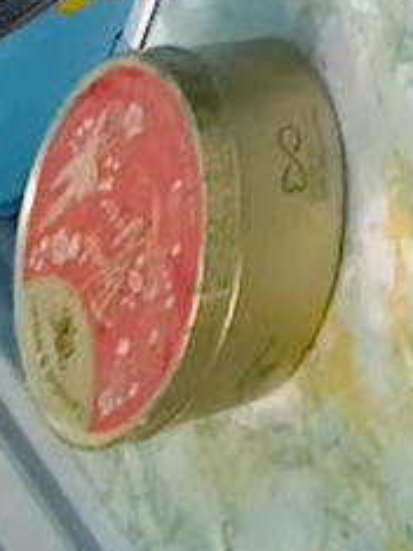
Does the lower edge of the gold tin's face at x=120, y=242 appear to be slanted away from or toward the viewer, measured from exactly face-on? Away
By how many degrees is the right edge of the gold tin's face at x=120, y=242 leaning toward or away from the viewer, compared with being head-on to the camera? 62° toward
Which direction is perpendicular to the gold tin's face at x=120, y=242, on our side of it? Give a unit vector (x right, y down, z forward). x=-0.86, y=0.09, z=-0.51
